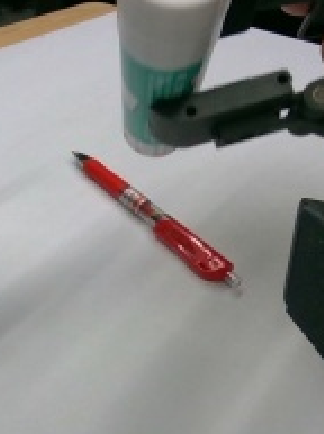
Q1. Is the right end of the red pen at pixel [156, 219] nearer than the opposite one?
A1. yes

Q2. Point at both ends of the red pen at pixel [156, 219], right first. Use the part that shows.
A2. [236, 287] and [76, 152]

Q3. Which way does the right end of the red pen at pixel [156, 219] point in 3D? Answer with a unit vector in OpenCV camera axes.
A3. [0.63, 0.53, -0.57]

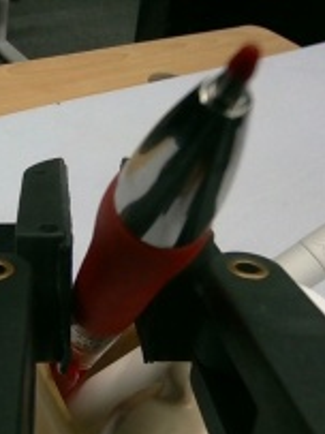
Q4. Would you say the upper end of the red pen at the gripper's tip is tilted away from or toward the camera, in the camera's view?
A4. toward

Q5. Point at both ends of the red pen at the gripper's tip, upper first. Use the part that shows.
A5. [251, 45] and [56, 390]

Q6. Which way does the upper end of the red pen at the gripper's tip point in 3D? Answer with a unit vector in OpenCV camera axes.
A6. [0.37, -0.65, -0.67]

